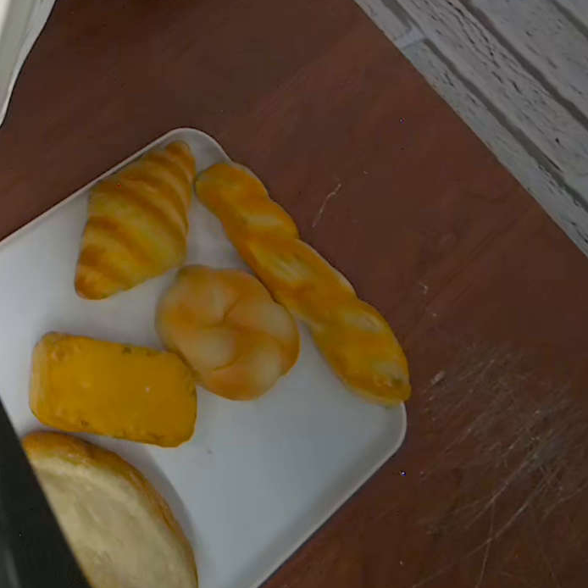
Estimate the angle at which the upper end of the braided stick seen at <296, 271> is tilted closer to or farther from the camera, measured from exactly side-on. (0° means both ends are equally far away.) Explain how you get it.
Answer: Ends: upper <207, 168>; lower <408, 400>
Axis, lower to upper (right, down, forward): x=-0.58, y=-0.76, z=-0.29
Result: 16 degrees closer.
